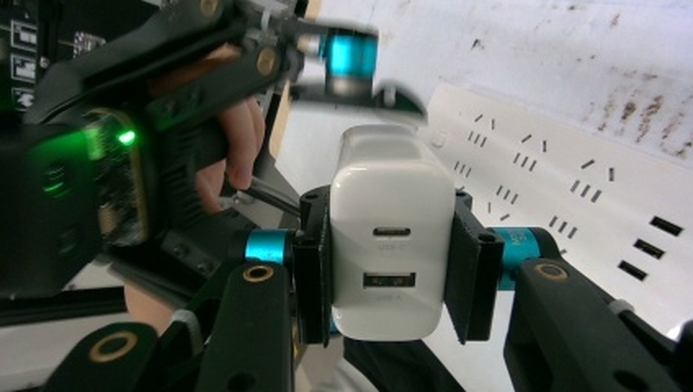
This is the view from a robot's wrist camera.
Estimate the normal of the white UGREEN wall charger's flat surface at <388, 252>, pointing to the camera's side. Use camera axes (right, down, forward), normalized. (-0.02, 0.29, -0.96)
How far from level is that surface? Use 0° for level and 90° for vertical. 54 degrees
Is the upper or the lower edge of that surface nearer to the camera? the upper edge
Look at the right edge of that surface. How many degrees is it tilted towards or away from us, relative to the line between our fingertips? 1 degree towards us
